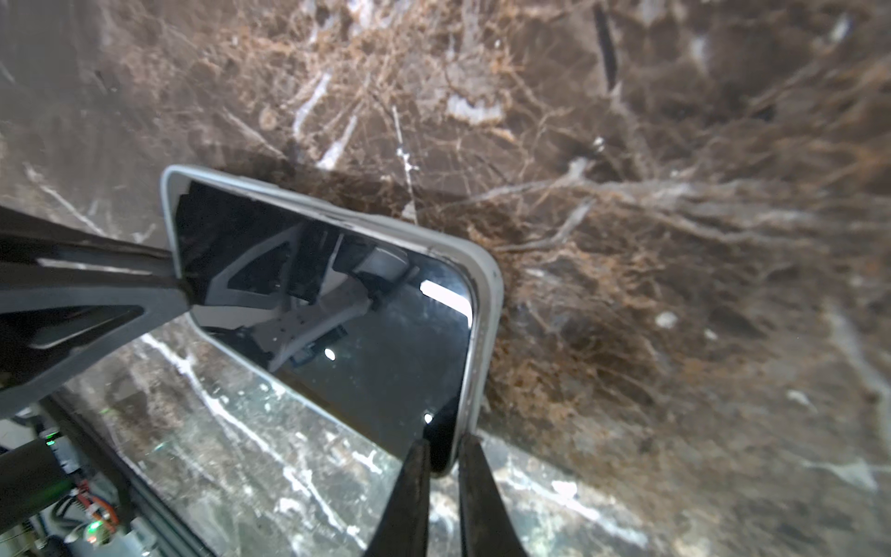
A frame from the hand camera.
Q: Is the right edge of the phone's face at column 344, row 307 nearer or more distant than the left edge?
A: Nearer
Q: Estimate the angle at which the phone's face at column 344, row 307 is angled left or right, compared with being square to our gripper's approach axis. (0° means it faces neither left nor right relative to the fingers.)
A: 27 degrees left
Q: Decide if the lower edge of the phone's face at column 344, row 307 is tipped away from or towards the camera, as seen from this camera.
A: Away
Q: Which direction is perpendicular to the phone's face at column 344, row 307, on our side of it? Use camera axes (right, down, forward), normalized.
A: [-0.43, 0.25, -0.87]
